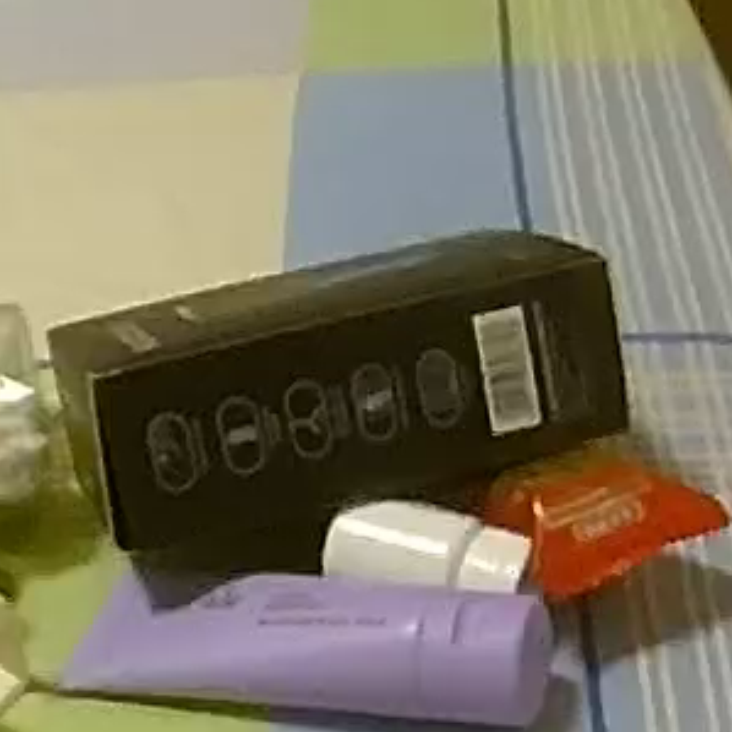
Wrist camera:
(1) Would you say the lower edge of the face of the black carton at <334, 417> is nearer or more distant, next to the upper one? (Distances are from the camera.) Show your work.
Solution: Normal (right, down, forward): (0.29, 0.16, -0.94)
Result: more distant
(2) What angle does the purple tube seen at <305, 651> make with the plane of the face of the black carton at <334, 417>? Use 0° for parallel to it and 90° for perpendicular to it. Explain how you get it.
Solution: Ends: right <551, 661>; left <58, 642>
Axis, left to right (right, down, forward): (0.94, -0.03, -0.33)
Other normal: (0.29, 0.16, -0.94)
Result: 35°
